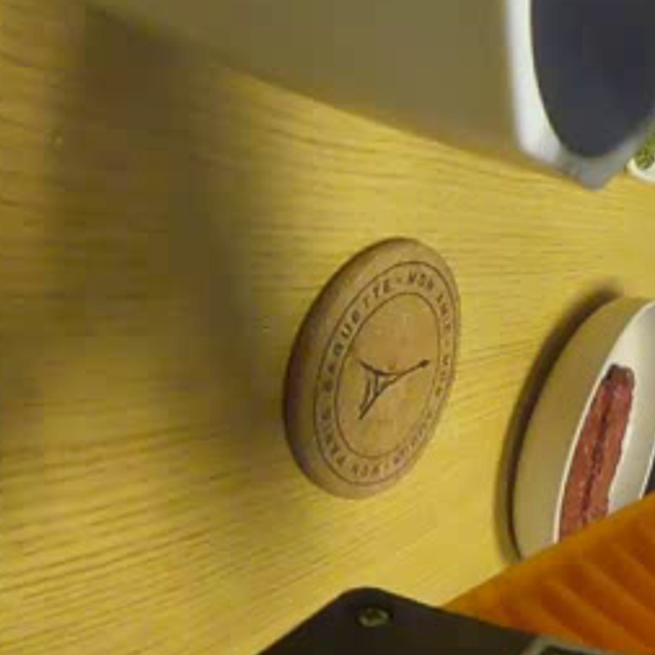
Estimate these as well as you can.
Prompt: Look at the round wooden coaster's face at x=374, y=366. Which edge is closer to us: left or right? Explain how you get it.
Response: Normal (right, down, forward): [0.80, 0.23, -0.56]
Result: The left edge.

